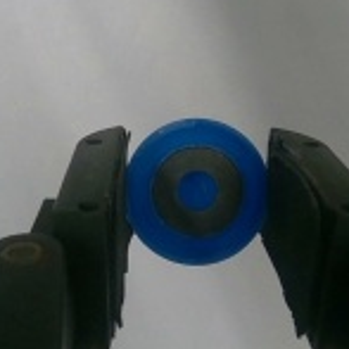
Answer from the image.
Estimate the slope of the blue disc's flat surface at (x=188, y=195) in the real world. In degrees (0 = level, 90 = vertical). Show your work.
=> Normal (right, down, forward): (0.01, 0.04, -1.00)
Up: (0.09, 0.11, -0.99)
Result: 6°
